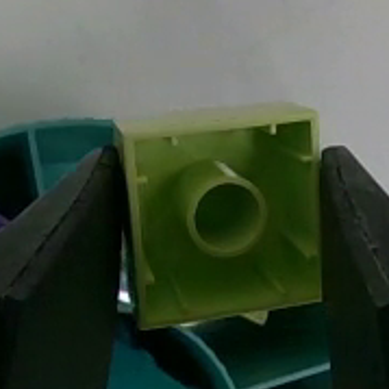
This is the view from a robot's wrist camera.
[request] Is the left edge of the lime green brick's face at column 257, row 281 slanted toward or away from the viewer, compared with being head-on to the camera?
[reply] toward
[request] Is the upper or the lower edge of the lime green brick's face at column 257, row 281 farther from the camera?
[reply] lower
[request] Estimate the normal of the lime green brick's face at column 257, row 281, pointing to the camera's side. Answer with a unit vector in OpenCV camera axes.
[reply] [0.07, 0.18, -0.98]
